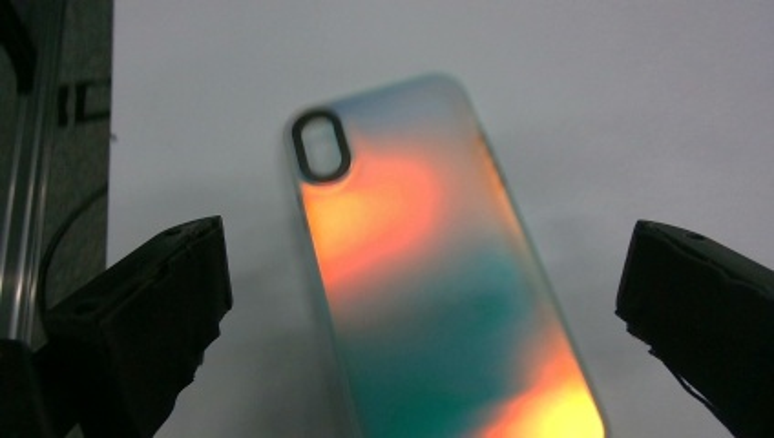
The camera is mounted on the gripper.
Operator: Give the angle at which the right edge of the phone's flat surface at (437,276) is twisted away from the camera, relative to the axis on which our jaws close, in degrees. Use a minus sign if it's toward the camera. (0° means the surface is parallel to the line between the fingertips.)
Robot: -1
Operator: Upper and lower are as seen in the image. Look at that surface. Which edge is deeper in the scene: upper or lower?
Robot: upper
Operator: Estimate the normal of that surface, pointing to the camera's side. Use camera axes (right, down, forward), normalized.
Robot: x=-0.01, y=-0.33, z=-0.94
